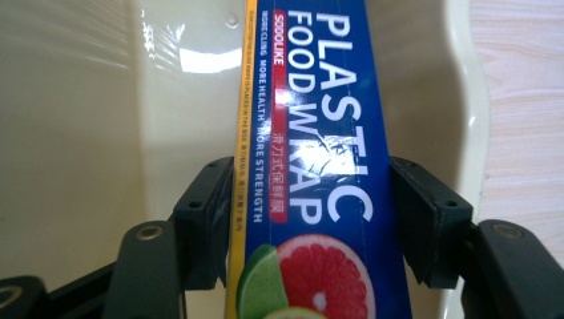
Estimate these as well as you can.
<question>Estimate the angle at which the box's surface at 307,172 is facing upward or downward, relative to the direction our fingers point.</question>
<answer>37° up</answer>
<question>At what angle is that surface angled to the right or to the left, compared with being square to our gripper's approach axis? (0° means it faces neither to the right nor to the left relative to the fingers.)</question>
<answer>8° right</answer>
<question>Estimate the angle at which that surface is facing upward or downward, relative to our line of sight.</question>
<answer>18° up</answer>
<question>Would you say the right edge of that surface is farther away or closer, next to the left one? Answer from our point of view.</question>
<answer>Farther away</answer>
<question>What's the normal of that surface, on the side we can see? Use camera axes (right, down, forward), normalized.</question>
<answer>(0.11, -0.34, -0.93)</answer>
